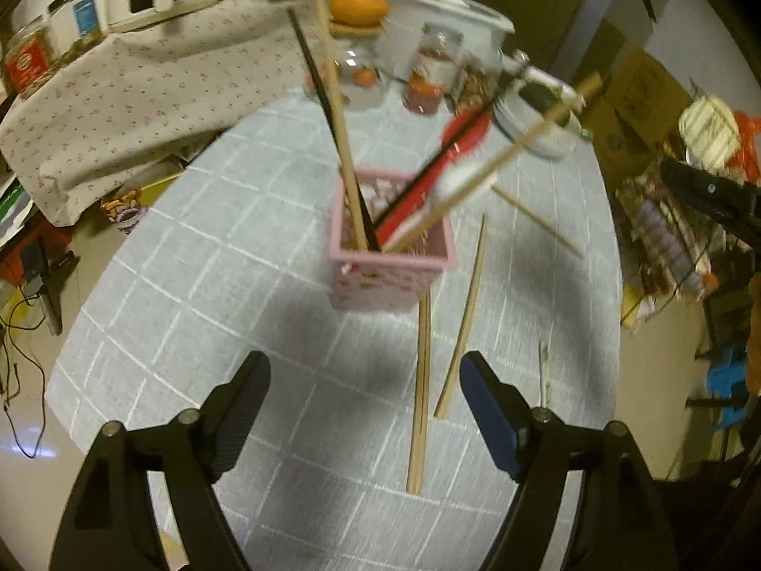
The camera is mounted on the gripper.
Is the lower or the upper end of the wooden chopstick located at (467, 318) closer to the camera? The lower end
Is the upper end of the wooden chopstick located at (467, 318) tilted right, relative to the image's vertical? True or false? True
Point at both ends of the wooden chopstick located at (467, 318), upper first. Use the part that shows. (486, 215) and (438, 418)
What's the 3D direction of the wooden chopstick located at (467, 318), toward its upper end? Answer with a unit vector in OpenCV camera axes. (0.33, -0.83, 0.45)
